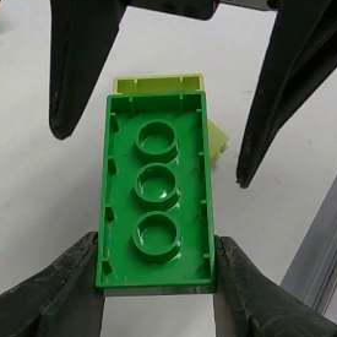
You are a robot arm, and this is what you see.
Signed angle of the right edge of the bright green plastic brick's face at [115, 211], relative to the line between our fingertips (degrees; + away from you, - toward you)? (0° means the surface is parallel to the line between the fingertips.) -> -1
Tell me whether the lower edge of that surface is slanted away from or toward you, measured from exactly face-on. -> Toward me.
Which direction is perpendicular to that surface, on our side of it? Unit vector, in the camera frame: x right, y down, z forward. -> x=-0.03, y=-0.55, z=-0.84
